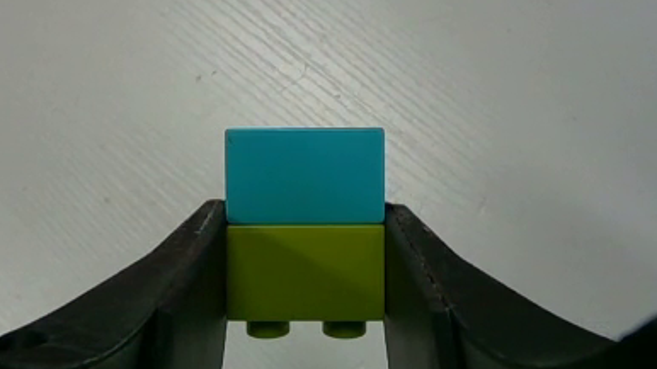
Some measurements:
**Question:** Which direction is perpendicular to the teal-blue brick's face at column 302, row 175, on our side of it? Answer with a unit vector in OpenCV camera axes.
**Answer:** [0.03, 0.01, -1.00]

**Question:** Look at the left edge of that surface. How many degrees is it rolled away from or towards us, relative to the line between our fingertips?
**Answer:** Towards us by 1 degree

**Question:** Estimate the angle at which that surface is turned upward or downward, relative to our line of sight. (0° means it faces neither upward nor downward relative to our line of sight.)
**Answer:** 0 degrees

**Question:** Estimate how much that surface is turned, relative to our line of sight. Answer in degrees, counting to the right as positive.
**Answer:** 0

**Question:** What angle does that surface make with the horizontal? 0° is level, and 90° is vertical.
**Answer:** 15 degrees

